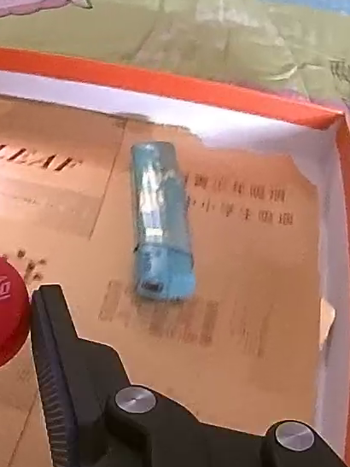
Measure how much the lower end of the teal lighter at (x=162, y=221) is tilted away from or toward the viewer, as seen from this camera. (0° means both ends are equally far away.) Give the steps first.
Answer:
Ends: lower (x=166, y=301); upper (x=155, y=140)
Axis, upper to lower (right, down, forward): (0.07, 0.75, -0.65)
Result: 43 deg toward.
